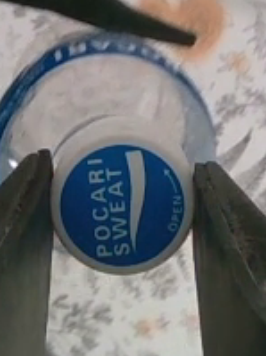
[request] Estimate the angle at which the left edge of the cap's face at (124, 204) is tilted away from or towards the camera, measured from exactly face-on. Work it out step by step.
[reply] Normal (right, down, forward): x=0.05, y=0.25, z=-0.97
Result: 2 degrees towards the camera.
